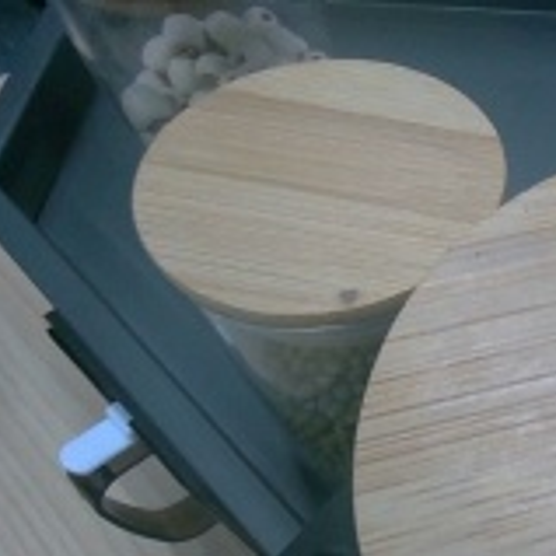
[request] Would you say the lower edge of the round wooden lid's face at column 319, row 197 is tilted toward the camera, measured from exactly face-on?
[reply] yes
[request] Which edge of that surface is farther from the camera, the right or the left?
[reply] the left edge
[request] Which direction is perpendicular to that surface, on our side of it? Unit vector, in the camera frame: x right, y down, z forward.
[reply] [-0.27, -0.62, -0.74]
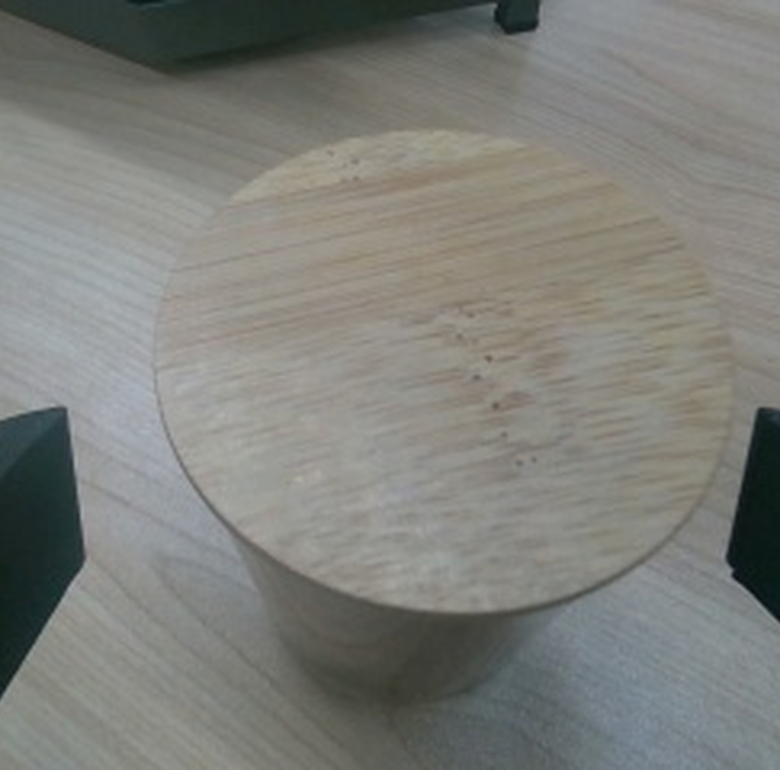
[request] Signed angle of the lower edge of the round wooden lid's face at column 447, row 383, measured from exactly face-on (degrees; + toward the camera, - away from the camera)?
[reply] 29
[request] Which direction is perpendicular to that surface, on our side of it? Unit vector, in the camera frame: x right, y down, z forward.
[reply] [0.04, -0.49, -0.87]
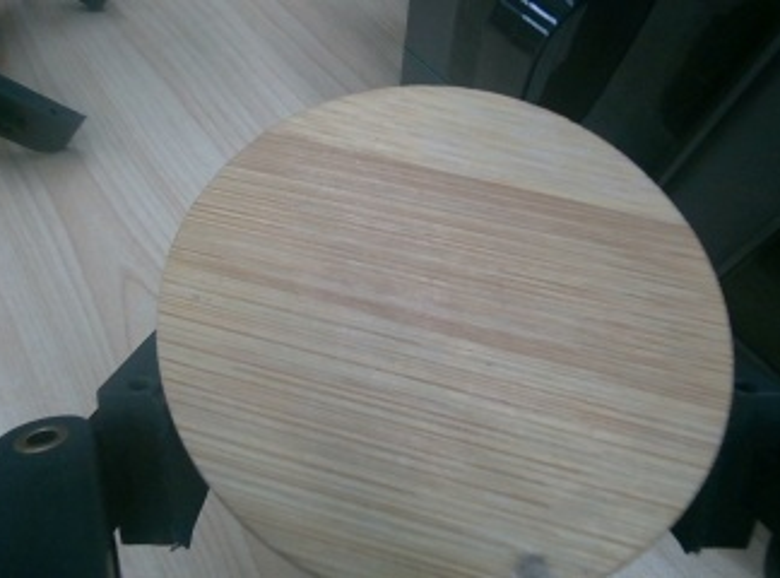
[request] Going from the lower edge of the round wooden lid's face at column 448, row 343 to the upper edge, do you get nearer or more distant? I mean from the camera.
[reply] more distant
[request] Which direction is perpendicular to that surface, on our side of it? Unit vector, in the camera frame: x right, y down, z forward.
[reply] [0.02, -0.36, -0.93]
